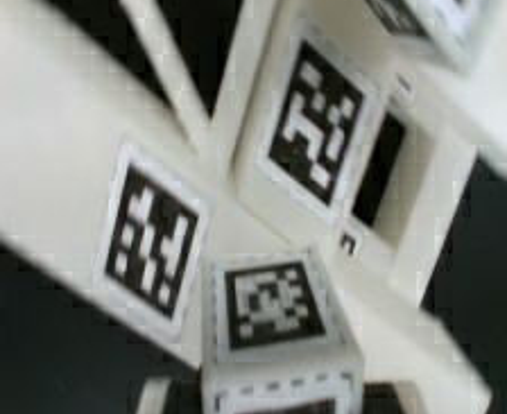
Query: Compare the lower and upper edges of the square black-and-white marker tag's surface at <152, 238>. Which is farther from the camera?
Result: the lower edge
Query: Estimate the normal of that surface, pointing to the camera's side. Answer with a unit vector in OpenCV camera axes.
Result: x=0.08, y=0.29, z=-0.95
